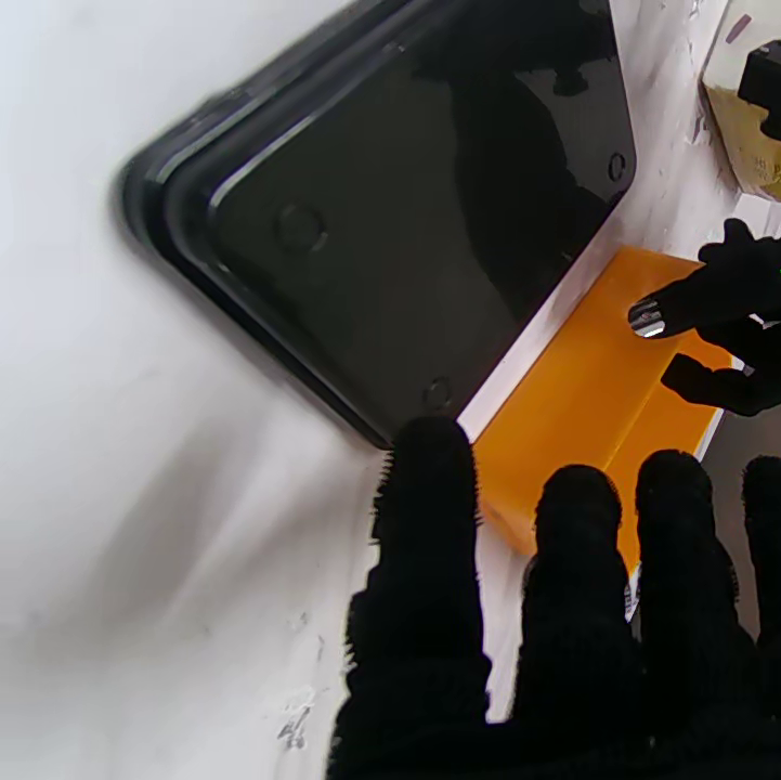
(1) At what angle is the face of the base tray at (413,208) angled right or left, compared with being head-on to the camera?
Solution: right by 44 deg
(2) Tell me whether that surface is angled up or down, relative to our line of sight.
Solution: down
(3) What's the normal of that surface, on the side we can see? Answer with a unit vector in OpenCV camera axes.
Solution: [0.67, 0.31, -0.68]
